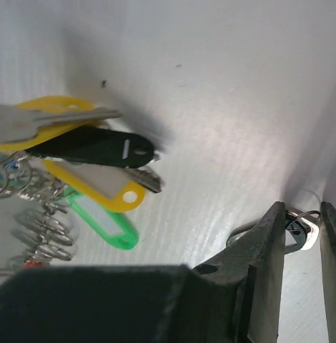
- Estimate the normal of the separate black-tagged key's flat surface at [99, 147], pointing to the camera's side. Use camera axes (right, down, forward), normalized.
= (0.04, -0.23, -0.97)
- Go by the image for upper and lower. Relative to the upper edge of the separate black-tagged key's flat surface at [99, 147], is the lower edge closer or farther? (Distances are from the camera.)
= Closer.
